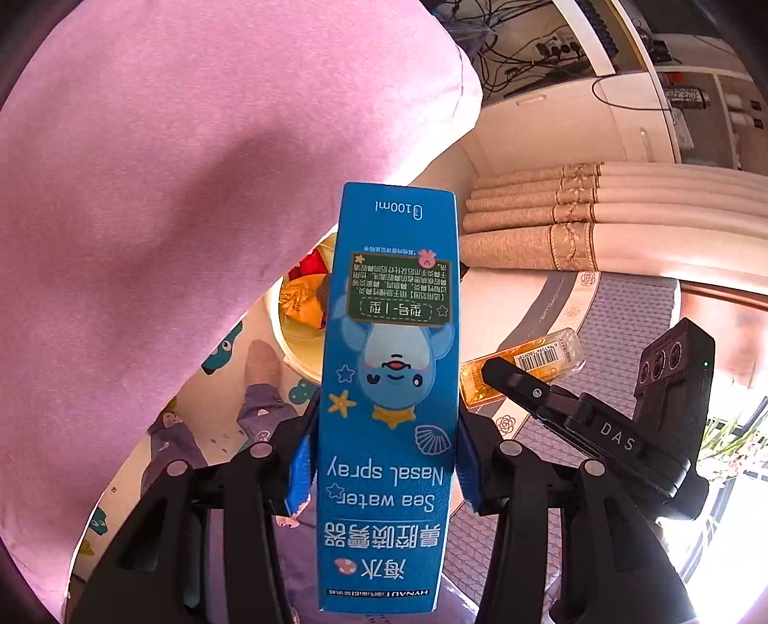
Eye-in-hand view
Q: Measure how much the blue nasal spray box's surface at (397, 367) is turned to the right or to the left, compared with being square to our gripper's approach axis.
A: Right by 6 degrees
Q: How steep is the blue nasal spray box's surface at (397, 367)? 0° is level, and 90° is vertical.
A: 40 degrees
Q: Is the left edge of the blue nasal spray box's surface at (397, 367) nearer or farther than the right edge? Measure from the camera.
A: Nearer
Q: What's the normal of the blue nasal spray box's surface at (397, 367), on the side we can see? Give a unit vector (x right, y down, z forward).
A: x=0.10, y=-0.24, z=-0.97
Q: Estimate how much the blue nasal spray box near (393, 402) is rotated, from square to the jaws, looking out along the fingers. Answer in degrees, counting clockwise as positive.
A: 3
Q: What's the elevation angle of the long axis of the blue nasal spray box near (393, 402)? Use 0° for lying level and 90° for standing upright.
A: 23 degrees
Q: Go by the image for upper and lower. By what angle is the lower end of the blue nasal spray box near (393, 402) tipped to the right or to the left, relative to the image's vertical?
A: Left by 3 degrees
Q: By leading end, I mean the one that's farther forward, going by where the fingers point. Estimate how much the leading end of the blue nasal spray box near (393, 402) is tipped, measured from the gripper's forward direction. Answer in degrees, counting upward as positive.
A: 61
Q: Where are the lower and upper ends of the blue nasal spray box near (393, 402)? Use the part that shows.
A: (379, 616) and (402, 183)
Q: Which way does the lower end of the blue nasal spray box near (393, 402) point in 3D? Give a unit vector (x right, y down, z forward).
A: x=-0.06, y=0.96, z=-0.26
